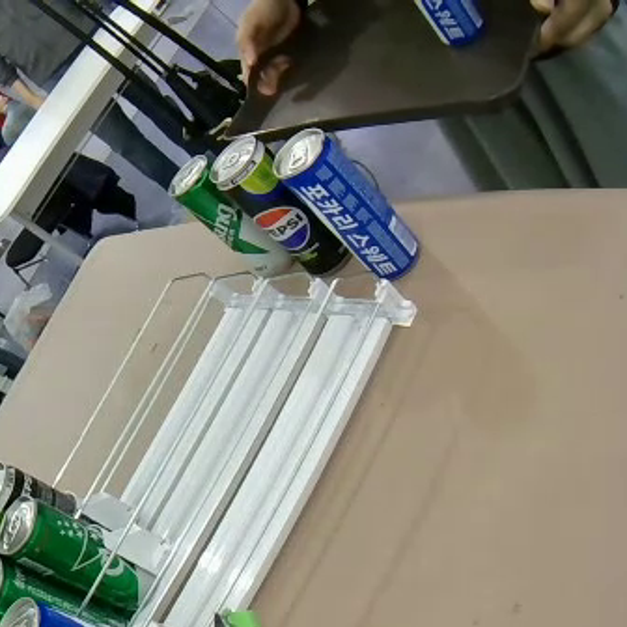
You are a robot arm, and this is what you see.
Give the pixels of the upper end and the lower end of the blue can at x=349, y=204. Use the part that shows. x=288, y=140 and x=408, y=271
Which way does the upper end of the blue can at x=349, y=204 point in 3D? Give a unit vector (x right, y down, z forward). [-0.62, -0.59, -0.52]
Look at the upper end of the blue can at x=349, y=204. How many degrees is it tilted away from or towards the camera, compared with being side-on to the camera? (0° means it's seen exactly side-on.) towards by 27°
